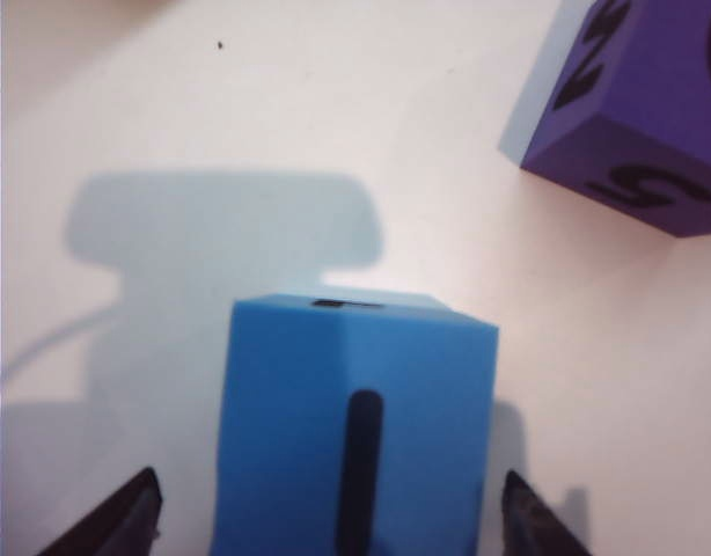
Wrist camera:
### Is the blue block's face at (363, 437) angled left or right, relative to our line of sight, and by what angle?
Right by 1 deg

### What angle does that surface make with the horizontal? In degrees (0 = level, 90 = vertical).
1 deg

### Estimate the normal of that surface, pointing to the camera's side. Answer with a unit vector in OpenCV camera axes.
x=0.01, y=-0.01, z=-1.00

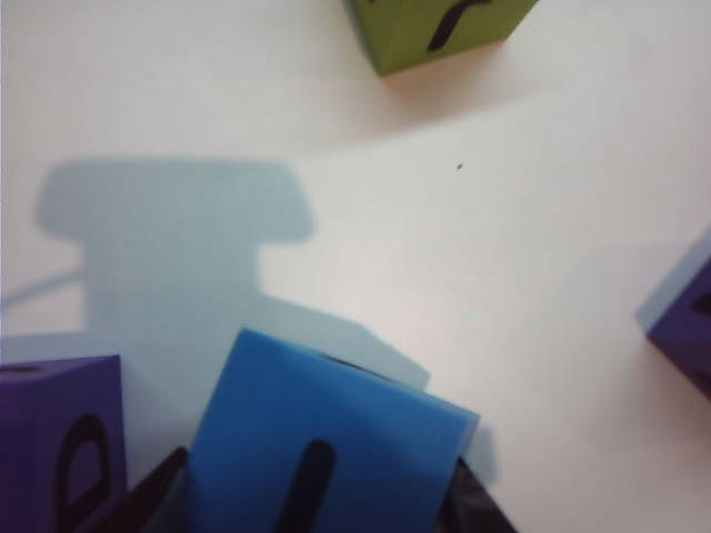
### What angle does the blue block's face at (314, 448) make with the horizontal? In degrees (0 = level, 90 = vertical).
20 deg

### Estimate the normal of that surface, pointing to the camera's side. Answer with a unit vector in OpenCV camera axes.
x=-0.21, y=-0.23, z=-0.95

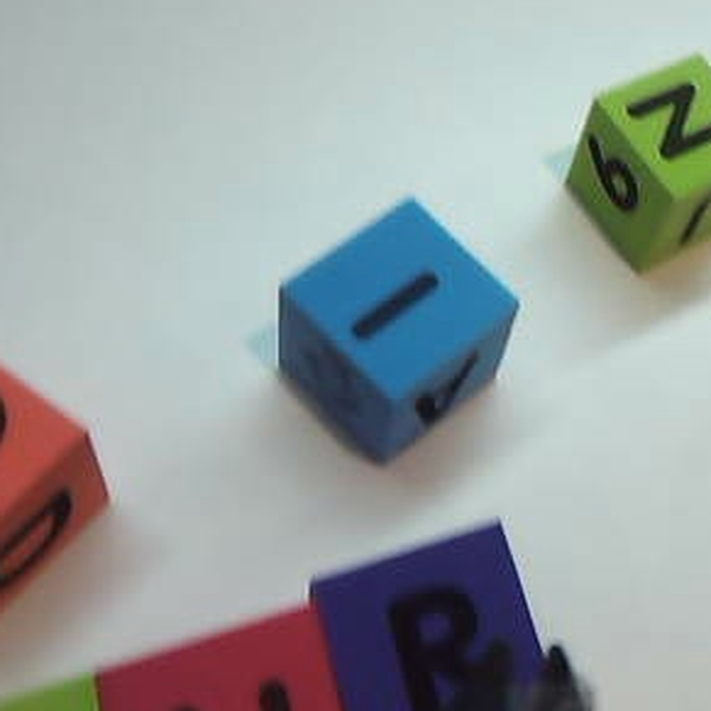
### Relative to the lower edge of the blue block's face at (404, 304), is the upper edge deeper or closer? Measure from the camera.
Deeper

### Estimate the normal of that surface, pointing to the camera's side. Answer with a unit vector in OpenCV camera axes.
x=0.05, y=-0.44, z=-0.90

